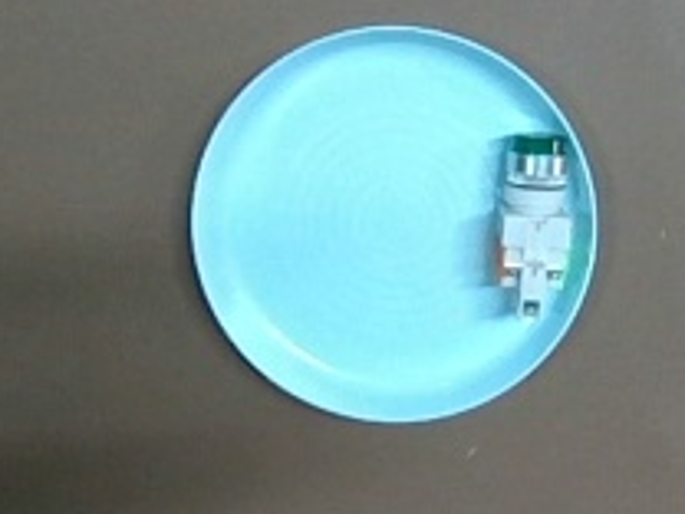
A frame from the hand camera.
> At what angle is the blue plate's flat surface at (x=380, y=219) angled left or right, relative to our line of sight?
left by 2 deg
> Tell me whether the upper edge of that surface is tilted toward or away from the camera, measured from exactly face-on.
toward the camera
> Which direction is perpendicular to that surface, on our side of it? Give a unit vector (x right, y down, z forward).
[-0.07, 0.23, -0.97]
